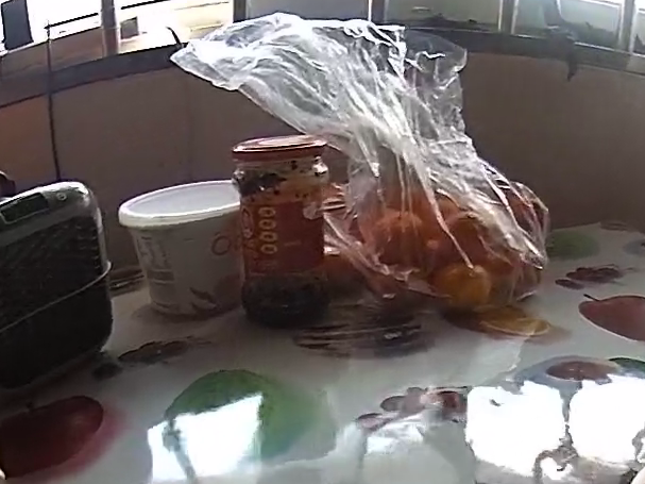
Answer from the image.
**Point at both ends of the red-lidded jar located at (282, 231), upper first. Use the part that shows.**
(281, 136) and (284, 327)

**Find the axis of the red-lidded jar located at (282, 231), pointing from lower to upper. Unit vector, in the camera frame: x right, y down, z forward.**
(-0.01, -0.96, -0.30)

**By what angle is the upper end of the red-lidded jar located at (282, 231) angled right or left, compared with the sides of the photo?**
Left by 1°.

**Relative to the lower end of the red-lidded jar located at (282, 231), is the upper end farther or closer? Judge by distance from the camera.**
Closer.

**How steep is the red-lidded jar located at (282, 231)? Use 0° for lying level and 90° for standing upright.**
88°.

